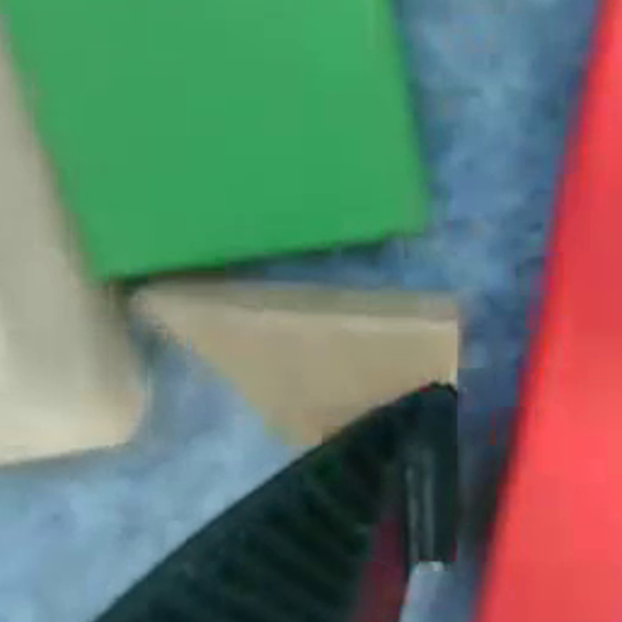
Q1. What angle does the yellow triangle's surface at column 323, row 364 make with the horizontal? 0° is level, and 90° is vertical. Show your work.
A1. Normal (right, down, forward): x=-0.14, y=0.63, z=-0.76
Up: x=-0.20, y=0.50, z=-0.84
Result: 10°

